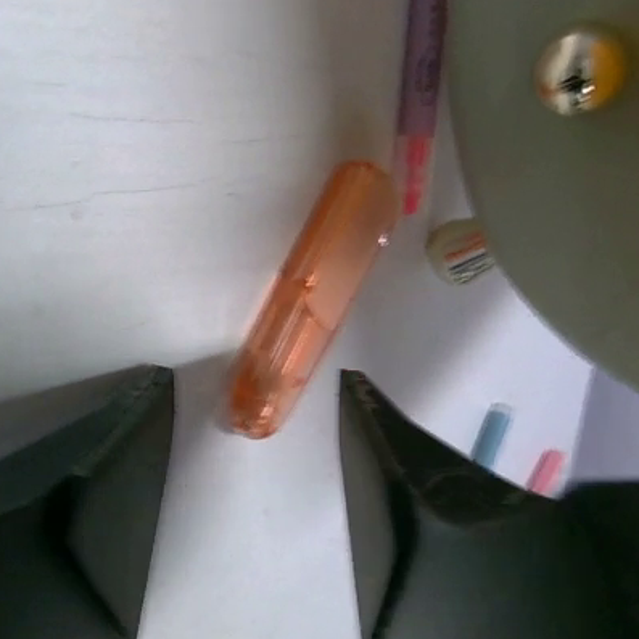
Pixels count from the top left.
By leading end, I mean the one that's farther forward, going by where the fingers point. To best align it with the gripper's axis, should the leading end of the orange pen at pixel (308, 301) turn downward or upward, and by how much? turn it downward by 24 degrees
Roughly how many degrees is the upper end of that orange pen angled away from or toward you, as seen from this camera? away from me by 16 degrees
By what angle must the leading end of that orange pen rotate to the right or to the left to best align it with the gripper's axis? turn it to the left by 29 degrees
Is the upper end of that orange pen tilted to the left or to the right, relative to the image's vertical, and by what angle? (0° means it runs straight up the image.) to the right by 27 degrees
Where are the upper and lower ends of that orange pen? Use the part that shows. (376, 167) and (241, 434)
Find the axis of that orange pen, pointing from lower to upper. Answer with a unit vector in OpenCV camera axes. [0.43, -0.87, 0.25]
